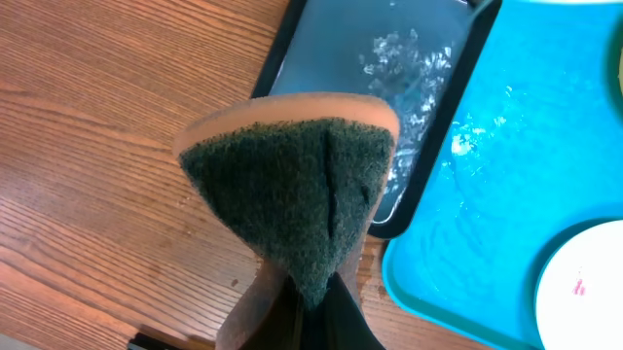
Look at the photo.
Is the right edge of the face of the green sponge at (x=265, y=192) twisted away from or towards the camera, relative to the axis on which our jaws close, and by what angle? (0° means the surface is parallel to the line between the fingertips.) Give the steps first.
Normal (right, down, forward): [-0.22, 0.24, -0.95]
Line between the fingertips: [1.00, 0.01, 0.00]
Result: towards the camera by 12°
